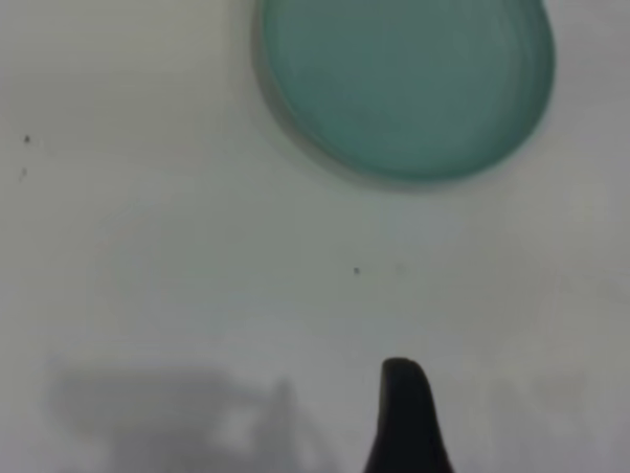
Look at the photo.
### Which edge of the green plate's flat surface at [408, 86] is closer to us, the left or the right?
Left

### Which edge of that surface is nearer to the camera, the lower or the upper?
Lower

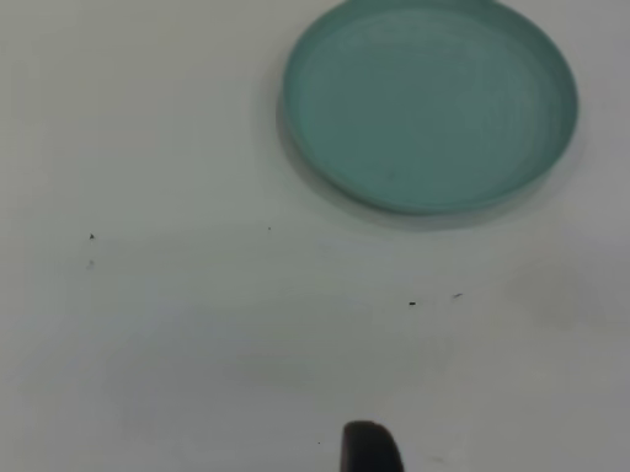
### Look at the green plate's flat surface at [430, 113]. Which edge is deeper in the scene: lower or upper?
Upper

